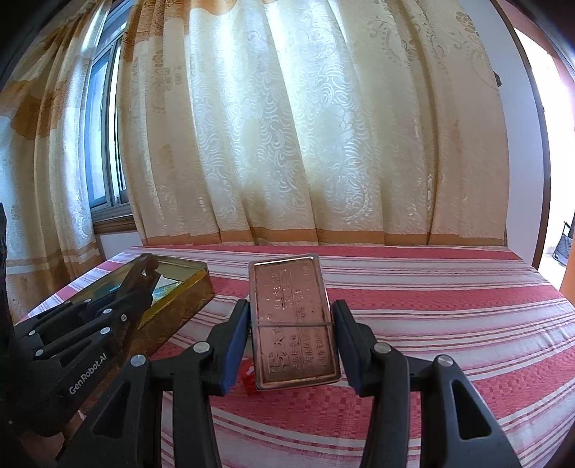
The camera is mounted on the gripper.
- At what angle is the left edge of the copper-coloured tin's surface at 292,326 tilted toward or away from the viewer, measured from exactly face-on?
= 2 degrees away from the viewer
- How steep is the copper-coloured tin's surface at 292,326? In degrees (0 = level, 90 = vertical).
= 32 degrees
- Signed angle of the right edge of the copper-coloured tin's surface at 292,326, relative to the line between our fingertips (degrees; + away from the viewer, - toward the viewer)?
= -3
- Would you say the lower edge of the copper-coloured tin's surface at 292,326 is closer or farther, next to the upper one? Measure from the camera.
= Closer
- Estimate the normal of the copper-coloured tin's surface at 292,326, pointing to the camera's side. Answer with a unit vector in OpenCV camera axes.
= x=-0.05, y=-0.65, z=-0.75
